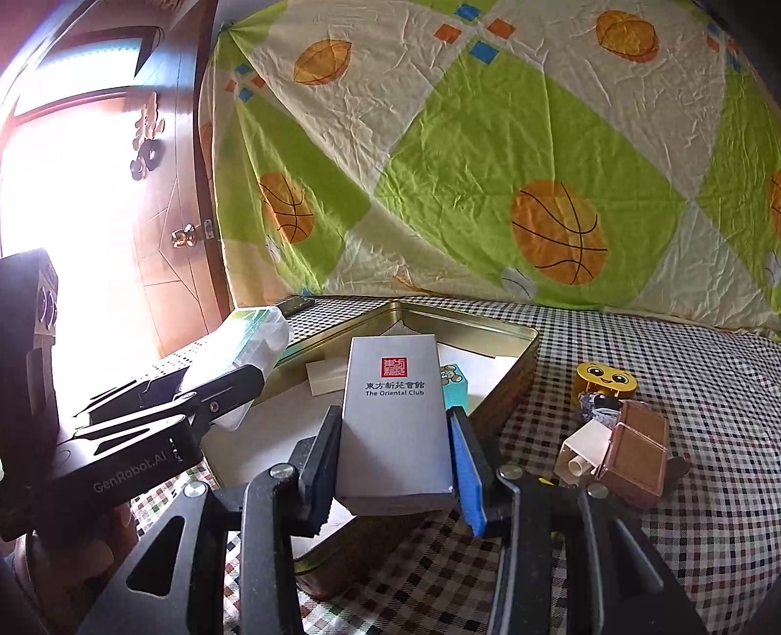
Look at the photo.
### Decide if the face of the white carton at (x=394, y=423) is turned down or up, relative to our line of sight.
up

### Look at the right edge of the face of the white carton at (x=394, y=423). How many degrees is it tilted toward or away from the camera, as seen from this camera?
toward by 5 degrees

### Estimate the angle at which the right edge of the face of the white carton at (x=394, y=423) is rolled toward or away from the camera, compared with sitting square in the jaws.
toward by 4 degrees

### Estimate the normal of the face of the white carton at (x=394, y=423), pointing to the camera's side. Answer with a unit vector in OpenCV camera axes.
x=-0.08, y=-0.75, z=-0.65

